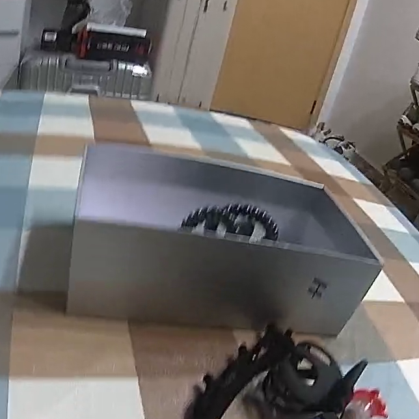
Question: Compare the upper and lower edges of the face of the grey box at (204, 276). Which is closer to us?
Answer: upper

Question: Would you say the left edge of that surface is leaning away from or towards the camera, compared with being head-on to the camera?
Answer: towards

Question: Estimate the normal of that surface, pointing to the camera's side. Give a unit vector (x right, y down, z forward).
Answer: [0.20, 0.51, -0.84]

